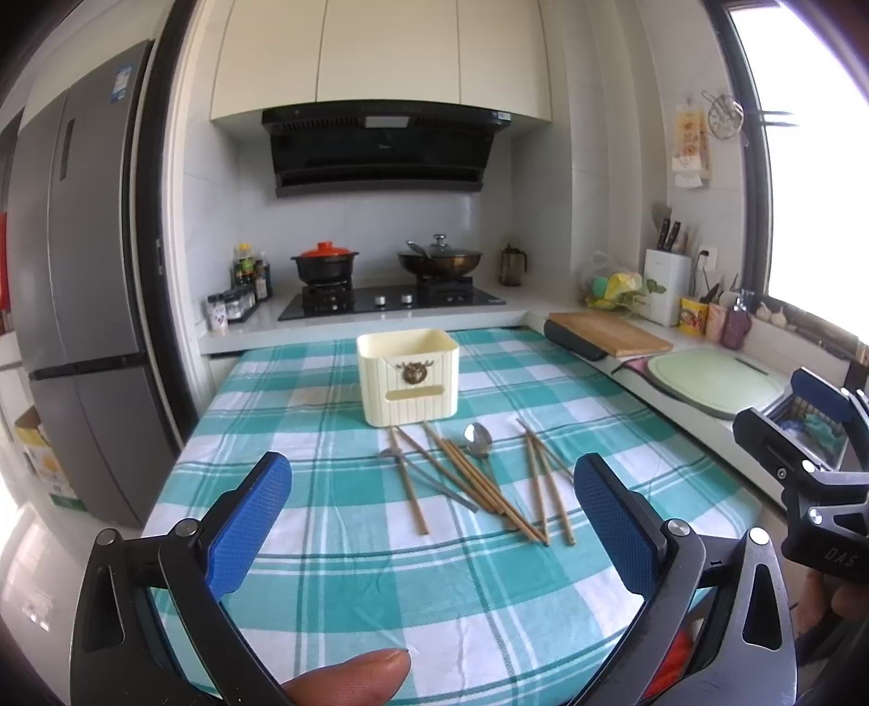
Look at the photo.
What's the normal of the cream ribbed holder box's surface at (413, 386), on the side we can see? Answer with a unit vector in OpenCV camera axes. x=0.27, y=0.35, z=-0.89
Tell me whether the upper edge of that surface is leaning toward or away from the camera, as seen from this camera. toward
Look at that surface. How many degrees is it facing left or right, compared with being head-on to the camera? right by 14°
